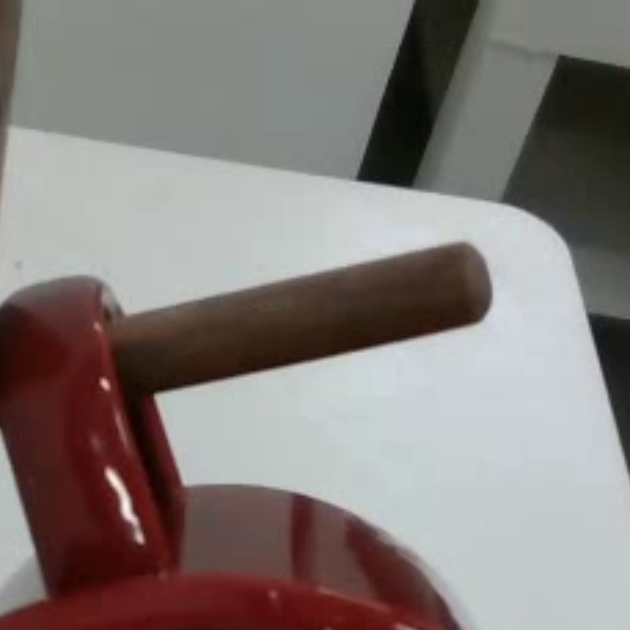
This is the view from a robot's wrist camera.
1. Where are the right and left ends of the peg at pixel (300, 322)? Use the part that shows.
(490, 276) and (117, 365)
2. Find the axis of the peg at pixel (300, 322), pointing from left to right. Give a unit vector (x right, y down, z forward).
(0.97, -0.22, -0.07)
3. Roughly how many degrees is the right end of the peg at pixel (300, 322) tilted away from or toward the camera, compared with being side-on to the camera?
toward by 4°
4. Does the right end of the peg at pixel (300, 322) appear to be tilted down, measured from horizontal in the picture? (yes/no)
no
